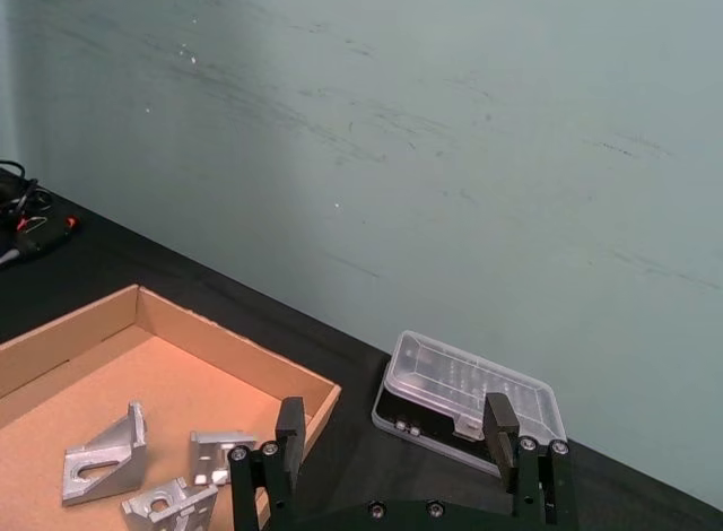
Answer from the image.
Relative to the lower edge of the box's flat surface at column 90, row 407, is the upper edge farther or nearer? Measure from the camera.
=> Farther.
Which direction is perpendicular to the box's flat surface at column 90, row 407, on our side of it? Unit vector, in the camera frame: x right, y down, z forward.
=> x=0.31, y=-0.86, z=-0.41
